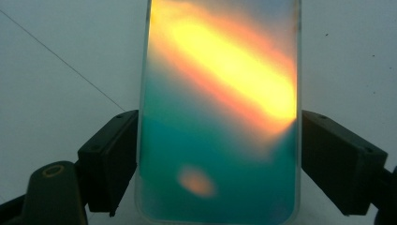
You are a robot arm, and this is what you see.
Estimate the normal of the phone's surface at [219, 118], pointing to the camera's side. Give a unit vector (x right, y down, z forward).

[0.02, -0.08, -1.00]

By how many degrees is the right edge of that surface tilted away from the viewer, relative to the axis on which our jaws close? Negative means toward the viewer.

1

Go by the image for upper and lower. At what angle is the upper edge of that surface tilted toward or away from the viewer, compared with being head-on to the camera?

3° away

